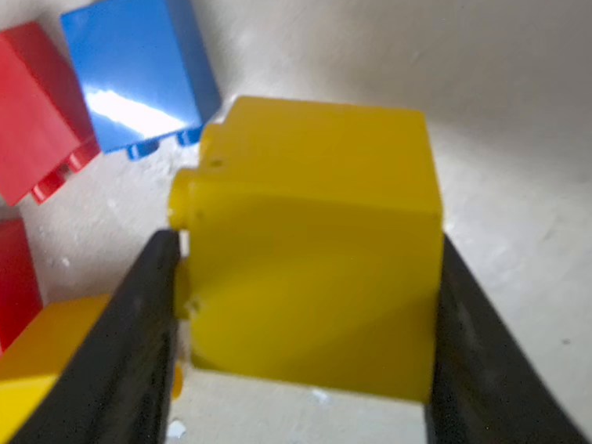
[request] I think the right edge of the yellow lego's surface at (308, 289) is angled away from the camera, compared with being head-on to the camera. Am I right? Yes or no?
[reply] No.
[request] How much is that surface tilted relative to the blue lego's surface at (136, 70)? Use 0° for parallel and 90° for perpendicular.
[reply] 2°.
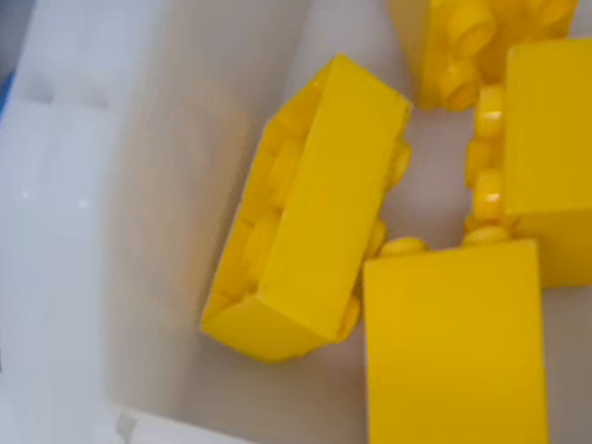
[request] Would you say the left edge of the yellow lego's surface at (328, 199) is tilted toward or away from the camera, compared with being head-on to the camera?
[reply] Toward the camera.
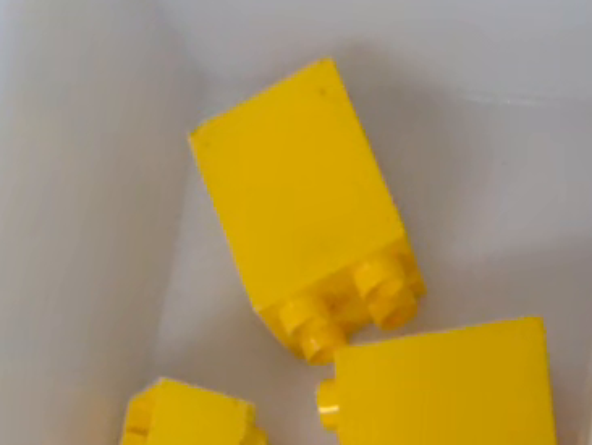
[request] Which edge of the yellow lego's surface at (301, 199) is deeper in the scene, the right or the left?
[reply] The left edge.
